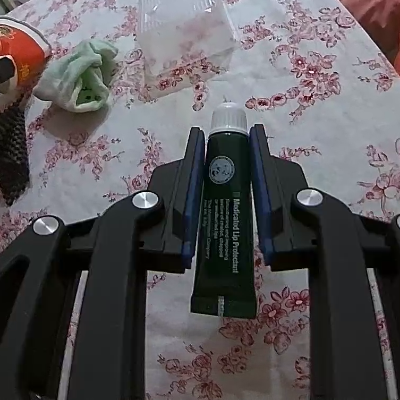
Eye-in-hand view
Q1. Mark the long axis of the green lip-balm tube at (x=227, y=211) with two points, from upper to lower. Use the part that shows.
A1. (x=230, y=102) and (x=224, y=317)

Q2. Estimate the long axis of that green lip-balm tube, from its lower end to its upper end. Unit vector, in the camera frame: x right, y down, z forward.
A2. [0.07, -0.93, 0.37]

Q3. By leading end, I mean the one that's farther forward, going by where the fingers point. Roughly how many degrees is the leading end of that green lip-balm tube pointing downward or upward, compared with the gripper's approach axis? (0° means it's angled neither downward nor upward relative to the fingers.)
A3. Upward by 28°.

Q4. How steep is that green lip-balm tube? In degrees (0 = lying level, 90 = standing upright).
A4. 0°.

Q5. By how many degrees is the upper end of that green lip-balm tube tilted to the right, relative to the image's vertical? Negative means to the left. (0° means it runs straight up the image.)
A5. 1

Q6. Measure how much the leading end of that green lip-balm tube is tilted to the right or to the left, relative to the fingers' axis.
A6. To the right by 1°.

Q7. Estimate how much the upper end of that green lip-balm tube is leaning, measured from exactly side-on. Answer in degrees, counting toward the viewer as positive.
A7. -22

